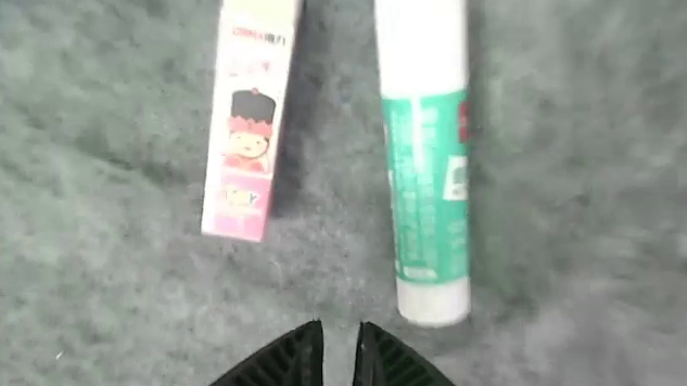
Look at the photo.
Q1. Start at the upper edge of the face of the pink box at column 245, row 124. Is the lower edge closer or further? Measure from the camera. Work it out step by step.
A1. Normal (right, down, forward): x=-0.01, y=0.29, z=-0.96
Result: further

